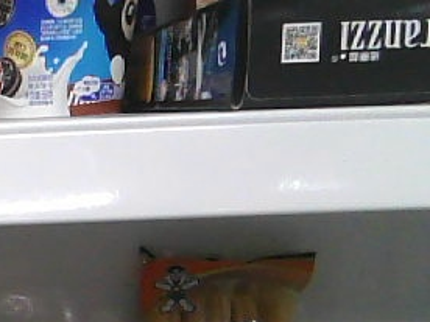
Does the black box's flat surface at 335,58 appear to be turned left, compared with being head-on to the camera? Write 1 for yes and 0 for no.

0

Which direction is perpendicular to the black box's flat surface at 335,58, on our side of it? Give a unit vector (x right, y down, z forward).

(0.30, -0.02, -0.95)

